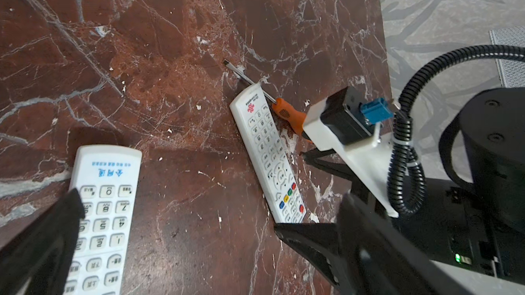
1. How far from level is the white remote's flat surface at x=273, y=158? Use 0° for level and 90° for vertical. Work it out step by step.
Normal (right, down, forward): [0.77, 0.08, -0.63]
Up: [0.77, 0.04, -0.64]
Result: 2°.
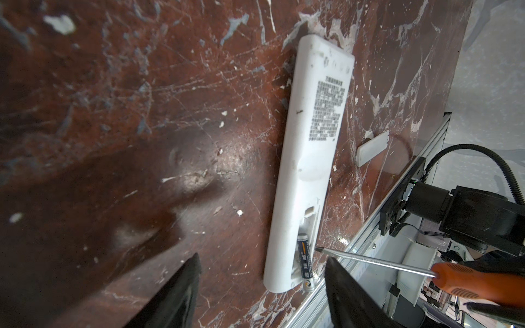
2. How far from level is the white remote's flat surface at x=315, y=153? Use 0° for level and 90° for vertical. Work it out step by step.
Normal (right, down, forward): [0.60, 0.27, -0.76]
Up: [0.61, 0.27, -0.74]
Result: 1°.
